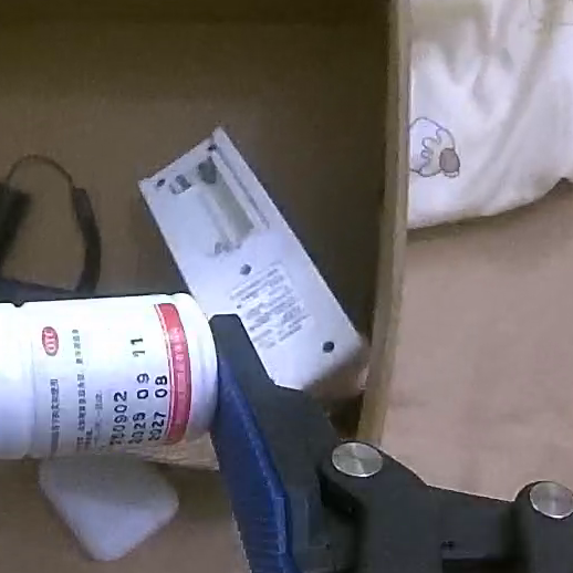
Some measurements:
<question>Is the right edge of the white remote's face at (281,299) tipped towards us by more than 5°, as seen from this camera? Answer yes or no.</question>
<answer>Yes</answer>
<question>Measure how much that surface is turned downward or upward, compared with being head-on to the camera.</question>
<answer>Up by 25°</answer>
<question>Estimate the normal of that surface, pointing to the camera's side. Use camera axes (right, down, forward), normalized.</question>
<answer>(-0.30, -0.42, -0.86)</answer>
